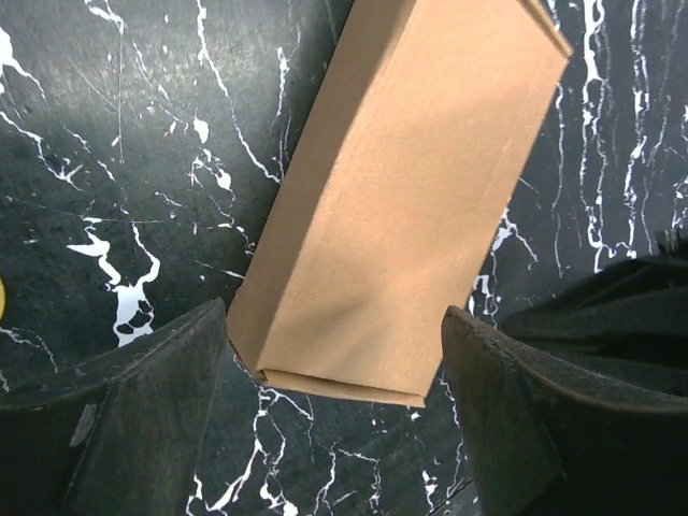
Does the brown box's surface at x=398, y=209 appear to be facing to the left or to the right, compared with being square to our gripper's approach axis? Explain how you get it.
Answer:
Normal (right, down, forward): x=0.48, y=0.24, z=-0.84
Fingers: x=0.00, y=-0.76, z=0.65
Result: To the right.
